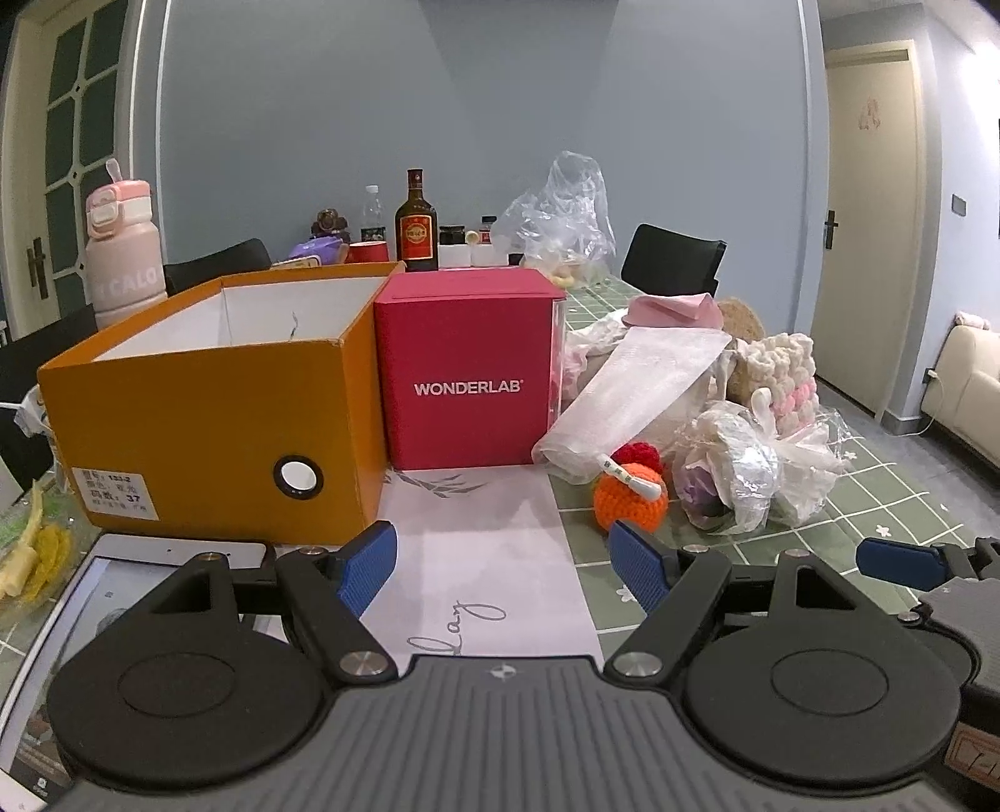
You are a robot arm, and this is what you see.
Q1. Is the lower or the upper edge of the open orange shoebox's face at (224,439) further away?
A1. Lower.

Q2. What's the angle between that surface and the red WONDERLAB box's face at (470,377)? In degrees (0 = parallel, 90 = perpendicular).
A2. 1 degree.

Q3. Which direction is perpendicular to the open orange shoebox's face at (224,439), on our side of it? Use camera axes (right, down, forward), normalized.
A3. [0.13, 0.44, -0.89]

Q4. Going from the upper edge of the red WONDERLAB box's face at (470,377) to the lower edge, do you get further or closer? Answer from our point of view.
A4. Further.

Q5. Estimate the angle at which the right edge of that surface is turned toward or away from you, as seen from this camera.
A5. 3 degrees away.

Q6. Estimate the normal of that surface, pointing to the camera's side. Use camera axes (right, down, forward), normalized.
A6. [0.11, 0.44, -0.89]

